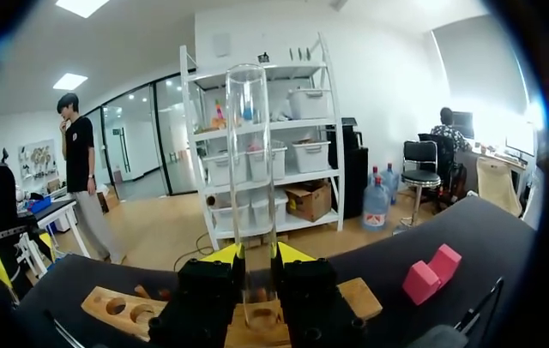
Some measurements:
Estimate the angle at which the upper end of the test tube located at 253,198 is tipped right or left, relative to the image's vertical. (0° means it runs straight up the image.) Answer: 3° left
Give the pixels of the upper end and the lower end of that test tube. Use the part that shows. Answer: 248,64 and 263,330
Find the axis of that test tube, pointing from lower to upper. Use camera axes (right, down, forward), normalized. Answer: (-0.06, -0.99, 0.09)
